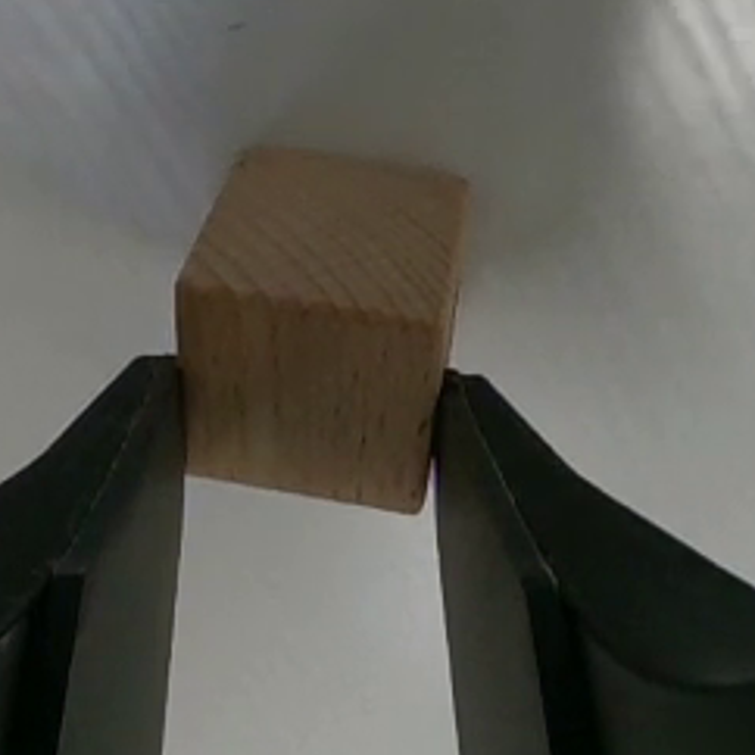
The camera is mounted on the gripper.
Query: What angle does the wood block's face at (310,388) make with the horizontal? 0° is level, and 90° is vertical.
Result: 4 degrees
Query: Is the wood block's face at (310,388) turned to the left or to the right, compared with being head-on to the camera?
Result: left
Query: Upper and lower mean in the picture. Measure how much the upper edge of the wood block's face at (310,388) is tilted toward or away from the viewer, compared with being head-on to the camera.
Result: 42 degrees toward
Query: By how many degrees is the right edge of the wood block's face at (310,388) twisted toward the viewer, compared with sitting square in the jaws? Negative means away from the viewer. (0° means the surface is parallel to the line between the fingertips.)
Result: 13
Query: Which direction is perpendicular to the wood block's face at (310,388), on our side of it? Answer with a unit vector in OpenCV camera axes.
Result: [-0.18, 0.64, -0.74]
